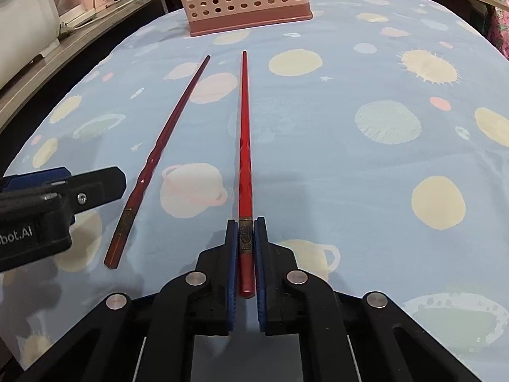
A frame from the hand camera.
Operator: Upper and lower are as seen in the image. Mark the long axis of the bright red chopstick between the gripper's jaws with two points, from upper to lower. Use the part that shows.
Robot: (244, 51) and (247, 297)
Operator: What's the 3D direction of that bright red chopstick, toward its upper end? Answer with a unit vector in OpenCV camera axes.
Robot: [-0.03, -0.79, 0.61]
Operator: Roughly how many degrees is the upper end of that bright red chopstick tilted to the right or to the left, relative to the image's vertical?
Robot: 1 degree left
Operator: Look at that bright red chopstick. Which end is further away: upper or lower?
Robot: Upper
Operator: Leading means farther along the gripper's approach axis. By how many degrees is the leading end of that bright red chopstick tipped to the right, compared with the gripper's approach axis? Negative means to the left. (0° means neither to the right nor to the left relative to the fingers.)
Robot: -1
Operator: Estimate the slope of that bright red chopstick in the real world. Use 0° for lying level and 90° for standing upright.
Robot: 2 degrees
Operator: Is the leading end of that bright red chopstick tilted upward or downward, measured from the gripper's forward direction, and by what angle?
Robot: 32 degrees up
